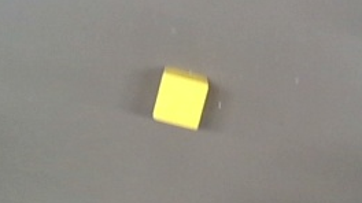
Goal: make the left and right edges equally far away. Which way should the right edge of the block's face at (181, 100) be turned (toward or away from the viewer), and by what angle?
Turn it away from the viewer by 5 degrees.

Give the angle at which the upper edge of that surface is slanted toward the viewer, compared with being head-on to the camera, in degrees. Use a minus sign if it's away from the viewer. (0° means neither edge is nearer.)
8

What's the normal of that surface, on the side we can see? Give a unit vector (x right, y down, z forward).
(-0.08, 0.13, -0.99)

